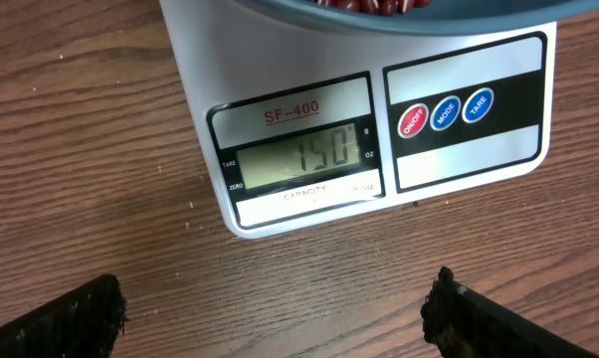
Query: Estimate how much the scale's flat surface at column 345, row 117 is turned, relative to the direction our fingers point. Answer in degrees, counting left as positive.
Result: -4
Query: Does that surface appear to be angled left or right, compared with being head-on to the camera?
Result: Right
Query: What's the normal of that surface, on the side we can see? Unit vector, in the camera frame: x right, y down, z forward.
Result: x=0.12, y=0.30, z=-0.95
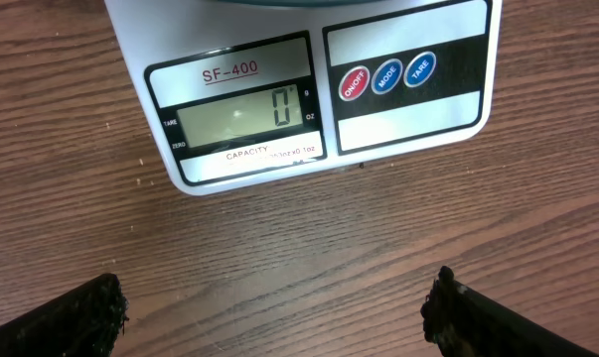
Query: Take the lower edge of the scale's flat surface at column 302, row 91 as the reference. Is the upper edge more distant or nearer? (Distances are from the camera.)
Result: Nearer
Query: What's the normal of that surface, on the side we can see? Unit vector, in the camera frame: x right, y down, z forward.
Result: x=0.12, y=0.44, z=-0.89
